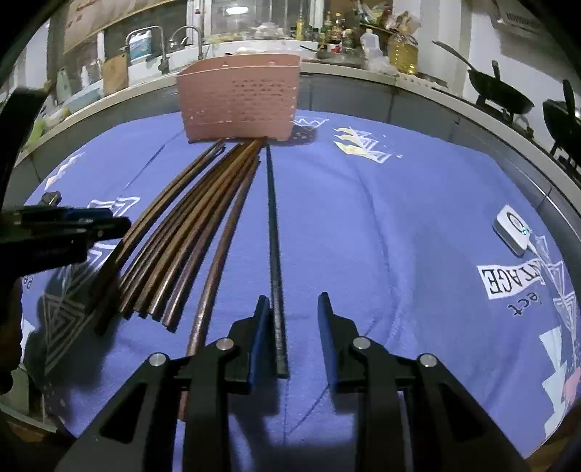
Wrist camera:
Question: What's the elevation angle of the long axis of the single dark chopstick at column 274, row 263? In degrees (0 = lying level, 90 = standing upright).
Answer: 1°

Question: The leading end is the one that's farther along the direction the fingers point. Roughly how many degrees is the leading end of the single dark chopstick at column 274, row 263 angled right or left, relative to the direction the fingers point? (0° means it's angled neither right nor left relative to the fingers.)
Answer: 7° left

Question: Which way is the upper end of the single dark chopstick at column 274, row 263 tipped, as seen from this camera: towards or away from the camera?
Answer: Away

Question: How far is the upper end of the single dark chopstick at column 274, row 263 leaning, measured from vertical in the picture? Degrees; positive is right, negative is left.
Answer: -3

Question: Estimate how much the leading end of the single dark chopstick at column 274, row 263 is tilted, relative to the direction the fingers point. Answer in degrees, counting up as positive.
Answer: 37

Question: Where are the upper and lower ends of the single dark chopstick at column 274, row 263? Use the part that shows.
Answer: column 269, row 146 and column 283, row 379

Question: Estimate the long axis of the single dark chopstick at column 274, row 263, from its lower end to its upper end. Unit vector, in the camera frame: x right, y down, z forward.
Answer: [-0.09, -0.74, 0.66]

